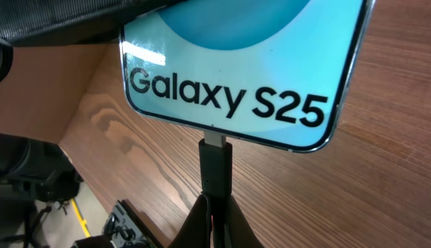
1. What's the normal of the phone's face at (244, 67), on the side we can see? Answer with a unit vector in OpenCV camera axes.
[-0.39, 0.28, -0.88]
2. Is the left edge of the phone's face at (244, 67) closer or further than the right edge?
further
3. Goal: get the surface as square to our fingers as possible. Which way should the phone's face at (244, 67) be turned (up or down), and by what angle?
turn it down by 7 deg
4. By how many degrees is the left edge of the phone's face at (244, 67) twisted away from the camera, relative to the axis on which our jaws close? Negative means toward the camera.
22
